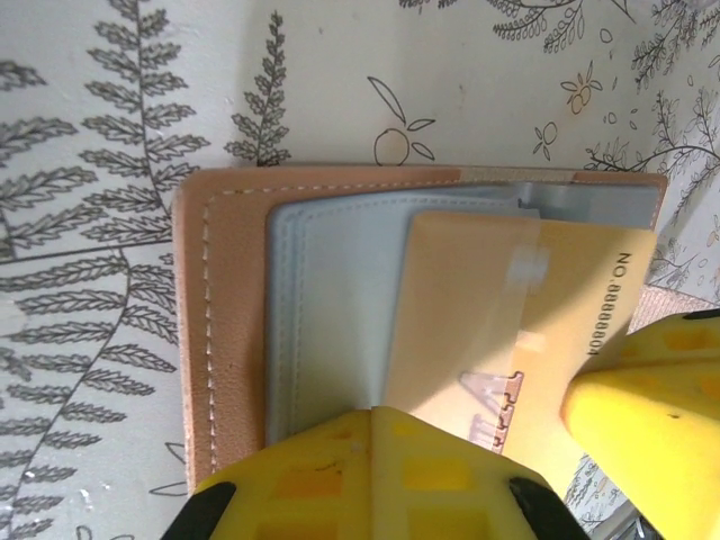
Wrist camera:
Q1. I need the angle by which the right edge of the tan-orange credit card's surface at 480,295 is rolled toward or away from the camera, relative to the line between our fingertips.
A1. away by 6°

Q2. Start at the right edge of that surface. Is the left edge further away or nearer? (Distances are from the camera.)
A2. nearer

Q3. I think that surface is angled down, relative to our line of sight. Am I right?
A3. yes

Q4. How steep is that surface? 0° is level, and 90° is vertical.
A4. 29°

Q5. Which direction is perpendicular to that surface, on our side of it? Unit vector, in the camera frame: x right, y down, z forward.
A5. (0.10, 0.35, -0.93)

